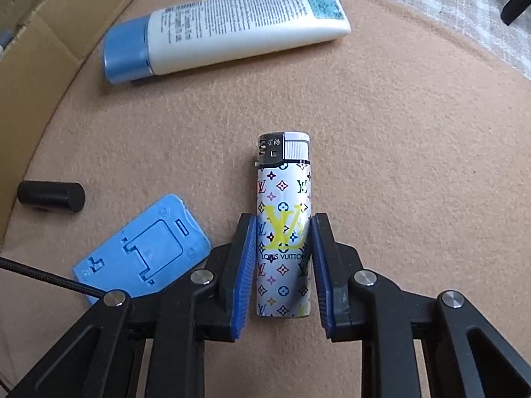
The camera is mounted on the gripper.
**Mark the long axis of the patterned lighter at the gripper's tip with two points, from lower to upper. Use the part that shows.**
278,316 and 286,131

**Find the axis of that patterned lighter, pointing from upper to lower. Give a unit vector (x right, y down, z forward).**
[-0.05, 0.99, -0.11]

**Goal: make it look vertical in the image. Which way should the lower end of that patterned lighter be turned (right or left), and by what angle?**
turn it 2° right

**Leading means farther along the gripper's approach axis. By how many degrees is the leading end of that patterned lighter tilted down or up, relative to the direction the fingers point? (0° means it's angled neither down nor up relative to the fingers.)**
58° up

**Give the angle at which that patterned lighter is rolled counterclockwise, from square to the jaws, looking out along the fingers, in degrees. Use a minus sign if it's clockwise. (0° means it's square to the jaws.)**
-3

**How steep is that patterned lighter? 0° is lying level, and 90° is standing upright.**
3°

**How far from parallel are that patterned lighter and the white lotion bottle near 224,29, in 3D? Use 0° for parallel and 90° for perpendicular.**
74°

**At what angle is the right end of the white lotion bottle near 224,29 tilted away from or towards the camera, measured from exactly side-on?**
0°

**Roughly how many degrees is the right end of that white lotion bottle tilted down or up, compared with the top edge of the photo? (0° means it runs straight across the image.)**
11° up

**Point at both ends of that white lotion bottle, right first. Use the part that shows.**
349,13 and 102,61

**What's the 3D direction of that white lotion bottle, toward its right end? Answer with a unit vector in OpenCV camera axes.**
[0.97, -0.22, 0.03]

